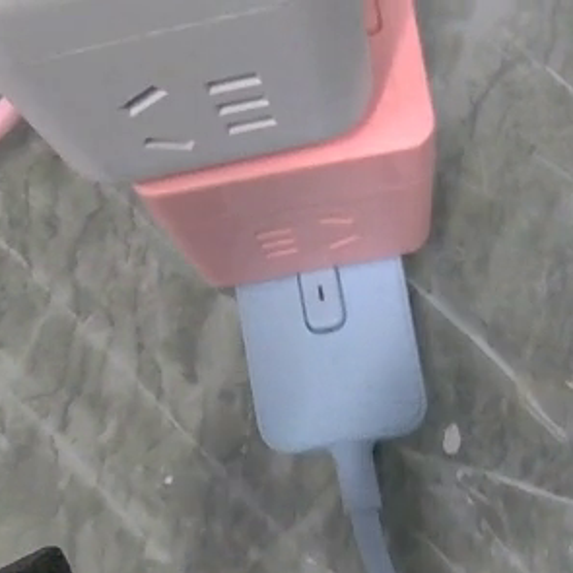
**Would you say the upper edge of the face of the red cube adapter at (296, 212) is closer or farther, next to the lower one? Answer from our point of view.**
closer

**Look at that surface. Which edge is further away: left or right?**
right

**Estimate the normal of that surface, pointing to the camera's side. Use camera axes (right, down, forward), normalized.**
[0.14, 0.94, -0.32]

